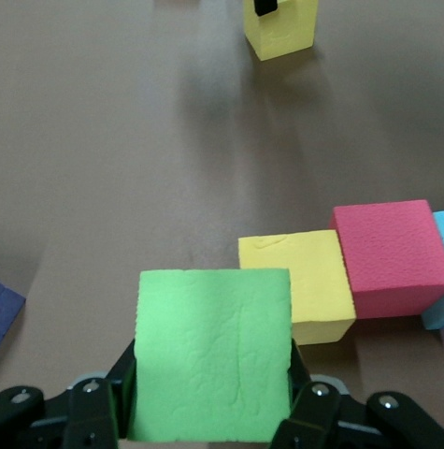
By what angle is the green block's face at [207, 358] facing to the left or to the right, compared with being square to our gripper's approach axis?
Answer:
to the left by 1°
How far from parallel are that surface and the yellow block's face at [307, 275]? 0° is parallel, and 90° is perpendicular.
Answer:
6°
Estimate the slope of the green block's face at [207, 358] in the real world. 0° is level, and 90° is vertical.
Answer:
6°
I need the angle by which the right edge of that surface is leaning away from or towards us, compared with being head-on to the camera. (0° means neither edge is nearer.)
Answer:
towards us by 6°
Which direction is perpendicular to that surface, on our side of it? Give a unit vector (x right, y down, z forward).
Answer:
[-0.07, -0.41, -0.91]
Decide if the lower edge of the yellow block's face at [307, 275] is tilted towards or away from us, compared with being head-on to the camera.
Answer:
towards us
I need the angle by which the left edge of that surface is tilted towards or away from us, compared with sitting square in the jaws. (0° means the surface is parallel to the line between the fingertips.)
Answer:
away from us by 2°
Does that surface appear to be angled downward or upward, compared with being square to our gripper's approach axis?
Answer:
upward
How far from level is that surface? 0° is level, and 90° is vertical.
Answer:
1°
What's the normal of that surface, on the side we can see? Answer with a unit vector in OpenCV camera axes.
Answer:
[-0.09, -0.50, -0.86]
